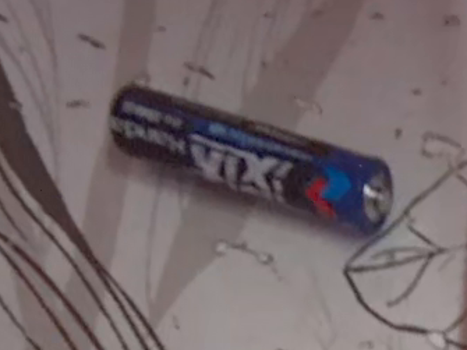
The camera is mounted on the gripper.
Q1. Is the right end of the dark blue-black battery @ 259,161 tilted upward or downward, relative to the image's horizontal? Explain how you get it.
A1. Ends: right 393,204; left 109,112
Result: downward

